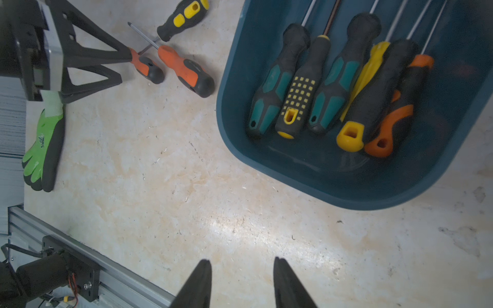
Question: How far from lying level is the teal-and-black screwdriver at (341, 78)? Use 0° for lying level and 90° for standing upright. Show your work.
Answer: Ends: upper (379, 0); lower (315, 132)
Axis, lower to upper (right, down, forward): (0.43, -0.90, -0.07)
Up: (-0.35, -0.01, -0.93)
Result: 4°

